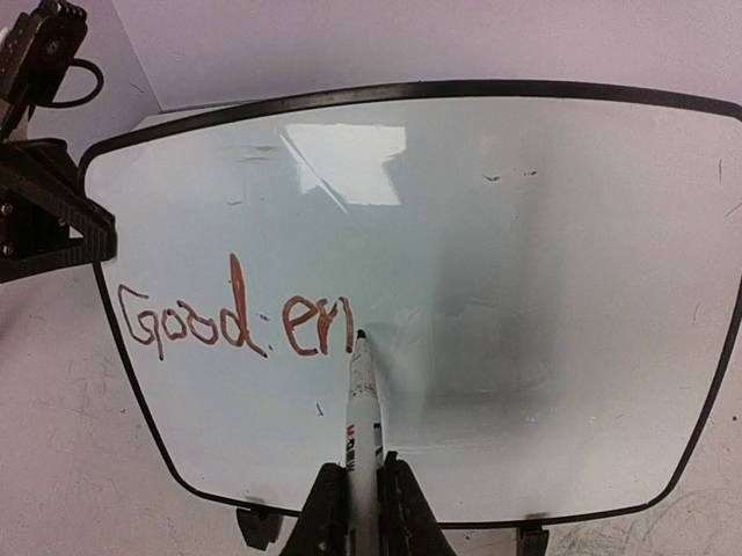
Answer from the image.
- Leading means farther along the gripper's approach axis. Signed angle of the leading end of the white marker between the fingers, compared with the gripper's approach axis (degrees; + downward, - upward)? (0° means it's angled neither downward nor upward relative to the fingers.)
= 3
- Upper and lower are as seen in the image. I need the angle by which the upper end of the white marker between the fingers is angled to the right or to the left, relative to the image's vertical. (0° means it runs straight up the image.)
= 1° left
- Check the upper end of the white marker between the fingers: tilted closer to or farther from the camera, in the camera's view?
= farther
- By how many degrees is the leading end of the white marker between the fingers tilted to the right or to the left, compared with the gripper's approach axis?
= 0°
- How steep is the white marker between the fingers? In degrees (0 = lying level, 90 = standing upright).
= 28°
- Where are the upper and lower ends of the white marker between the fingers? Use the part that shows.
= (362, 330) and (365, 555)
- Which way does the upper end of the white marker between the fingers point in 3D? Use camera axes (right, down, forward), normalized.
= x=-0.03, y=-0.39, z=0.92
